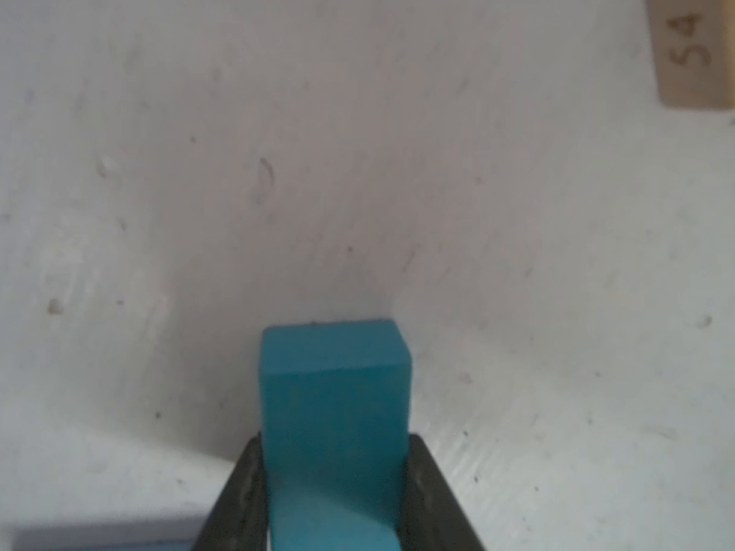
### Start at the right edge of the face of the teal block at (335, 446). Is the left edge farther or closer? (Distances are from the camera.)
Closer

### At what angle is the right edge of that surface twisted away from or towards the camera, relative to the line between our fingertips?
5° away

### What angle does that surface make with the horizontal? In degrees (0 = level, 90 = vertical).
3°

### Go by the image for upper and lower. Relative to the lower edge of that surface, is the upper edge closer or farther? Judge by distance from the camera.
Closer

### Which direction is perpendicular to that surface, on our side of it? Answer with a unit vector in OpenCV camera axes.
x=0.23, y=0.41, z=-0.88

